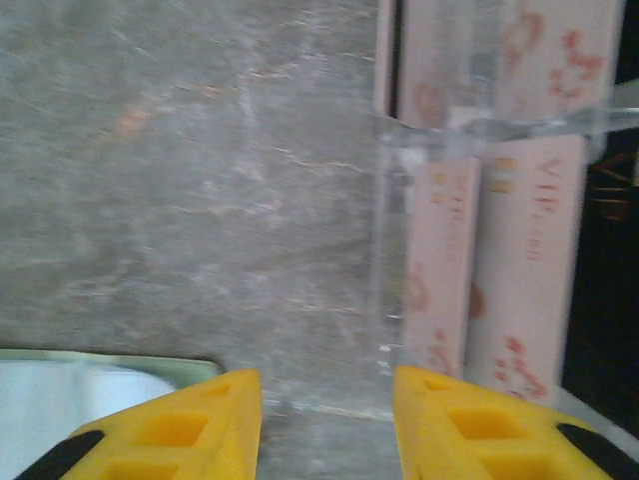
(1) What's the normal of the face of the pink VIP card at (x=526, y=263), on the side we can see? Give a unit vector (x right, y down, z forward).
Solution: (-0.89, -0.05, -0.45)
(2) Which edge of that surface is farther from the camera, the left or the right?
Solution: the left edge
